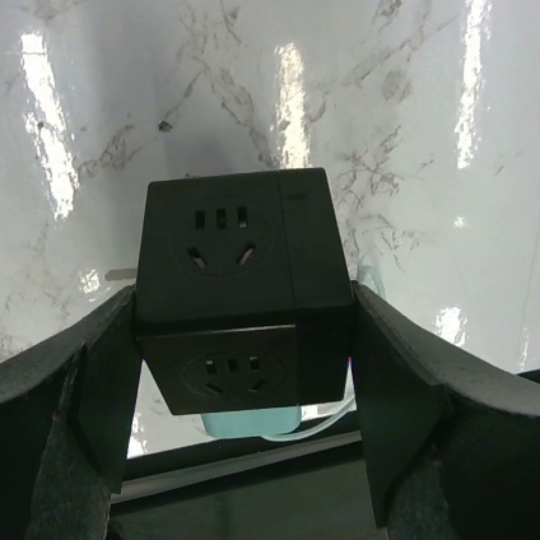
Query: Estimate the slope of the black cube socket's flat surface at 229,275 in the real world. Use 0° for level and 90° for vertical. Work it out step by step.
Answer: Normal (right, down, forward): x=-0.02, y=-0.61, z=-0.80
Up: x=0.23, y=0.44, z=-0.87
Result: 65°
